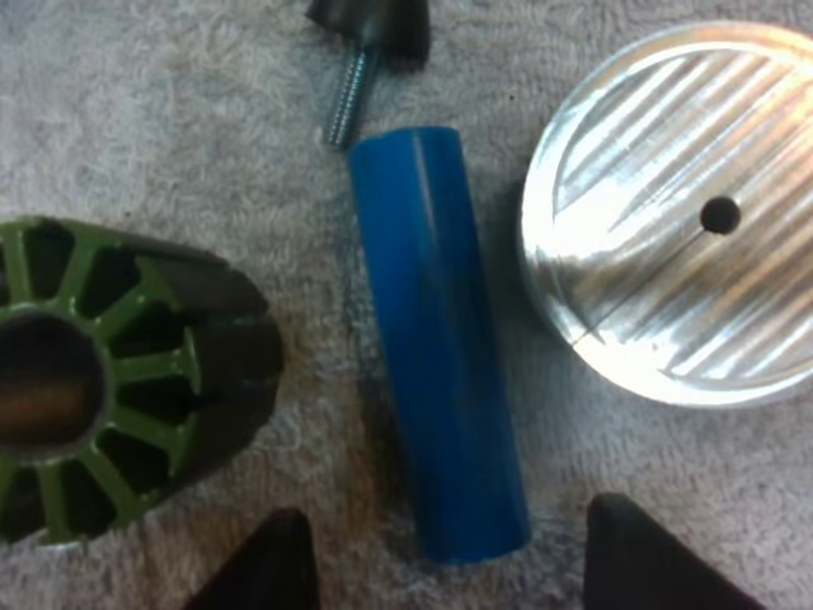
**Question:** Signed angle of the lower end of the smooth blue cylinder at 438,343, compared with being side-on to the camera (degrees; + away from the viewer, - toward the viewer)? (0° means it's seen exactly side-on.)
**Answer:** 5

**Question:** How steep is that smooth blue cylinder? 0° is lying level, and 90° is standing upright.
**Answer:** 2 deg

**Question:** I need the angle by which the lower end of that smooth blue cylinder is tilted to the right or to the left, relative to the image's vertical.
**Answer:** Right by 10 deg

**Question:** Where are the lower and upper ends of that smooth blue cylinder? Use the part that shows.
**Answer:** 475,561 and 402,130

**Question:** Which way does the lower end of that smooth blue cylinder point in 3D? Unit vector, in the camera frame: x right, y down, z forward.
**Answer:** x=0.17, y=0.99, z=0.02

